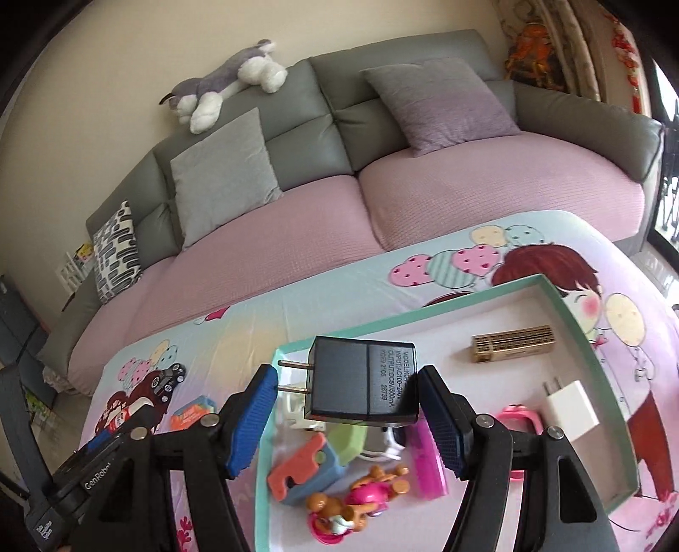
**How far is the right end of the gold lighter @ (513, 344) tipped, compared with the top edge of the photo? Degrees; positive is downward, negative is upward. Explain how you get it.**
Ends: right (554, 336); left (471, 351)
Result: -10

